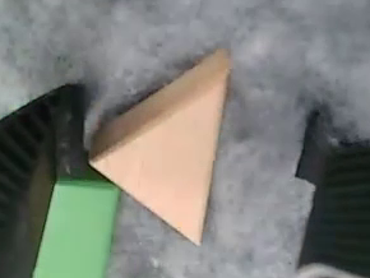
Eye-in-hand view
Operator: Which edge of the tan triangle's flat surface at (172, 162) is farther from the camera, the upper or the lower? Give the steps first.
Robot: Normal (right, down, forward): (0.07, 0.66, -0.75)
Result: lower
